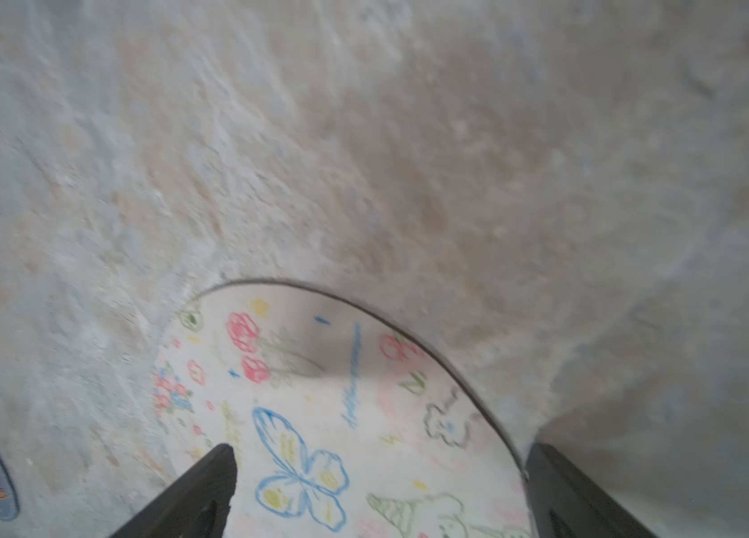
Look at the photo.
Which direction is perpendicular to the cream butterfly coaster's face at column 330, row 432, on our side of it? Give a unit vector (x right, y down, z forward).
(-0.36, 0.26, -0.89)

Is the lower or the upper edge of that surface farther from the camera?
Lower.

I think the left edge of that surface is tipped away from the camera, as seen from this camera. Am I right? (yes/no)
Yes.

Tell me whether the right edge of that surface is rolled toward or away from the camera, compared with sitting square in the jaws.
Toward.

